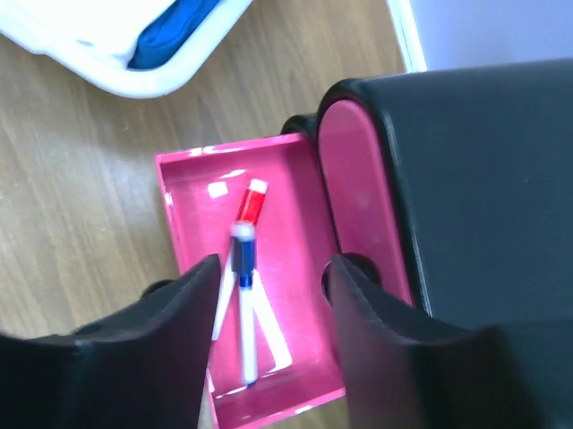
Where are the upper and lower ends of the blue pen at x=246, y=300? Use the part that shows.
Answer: x=243, y=221 and x=249, y=385
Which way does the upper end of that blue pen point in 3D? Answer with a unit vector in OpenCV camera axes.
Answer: x=0.00, y=-0.97, z=-0.24
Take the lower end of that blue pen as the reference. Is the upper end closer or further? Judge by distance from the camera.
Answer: closer
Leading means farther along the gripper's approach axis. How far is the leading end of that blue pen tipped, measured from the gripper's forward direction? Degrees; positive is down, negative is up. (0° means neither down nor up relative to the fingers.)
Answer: -54
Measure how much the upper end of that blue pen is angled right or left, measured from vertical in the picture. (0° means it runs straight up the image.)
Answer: 2 degrees left
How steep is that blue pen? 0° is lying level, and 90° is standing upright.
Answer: 15 degrees
